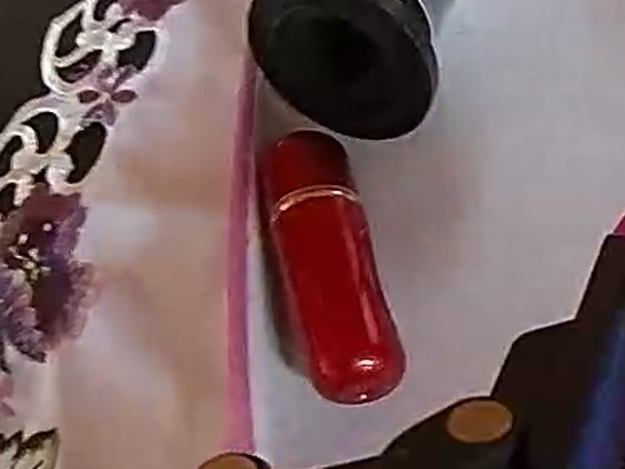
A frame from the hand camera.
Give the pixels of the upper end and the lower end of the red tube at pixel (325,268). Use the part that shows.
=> (300,130) and (358,403)
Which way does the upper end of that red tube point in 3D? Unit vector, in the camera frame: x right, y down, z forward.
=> [-0.15, -0.87, 0.46]
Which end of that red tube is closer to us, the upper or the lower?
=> the lower end
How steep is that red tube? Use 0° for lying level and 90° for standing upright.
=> 5°
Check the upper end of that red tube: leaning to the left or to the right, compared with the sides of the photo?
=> to the left
